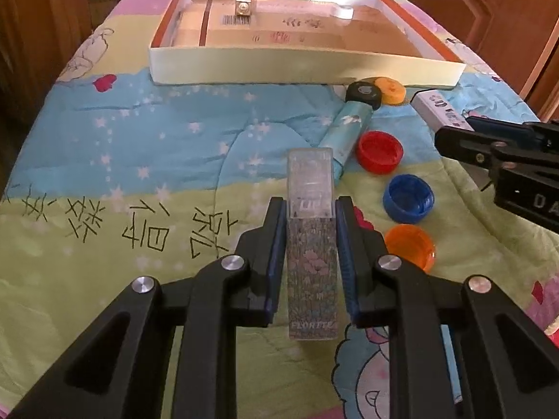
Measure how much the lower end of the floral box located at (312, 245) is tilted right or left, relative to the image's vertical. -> right by 1 degree
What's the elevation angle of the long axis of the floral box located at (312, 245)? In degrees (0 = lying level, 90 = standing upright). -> 13 degrees
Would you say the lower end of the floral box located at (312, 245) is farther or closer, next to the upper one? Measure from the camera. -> closer
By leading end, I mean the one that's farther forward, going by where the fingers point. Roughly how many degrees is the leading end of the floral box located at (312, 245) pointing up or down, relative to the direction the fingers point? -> up by 41 degrees
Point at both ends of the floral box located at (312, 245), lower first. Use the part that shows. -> (314, 340) and (310, 148)
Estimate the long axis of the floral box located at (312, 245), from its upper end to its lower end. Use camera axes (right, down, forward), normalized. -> x=-0.03, y=0.95, z=-0.31
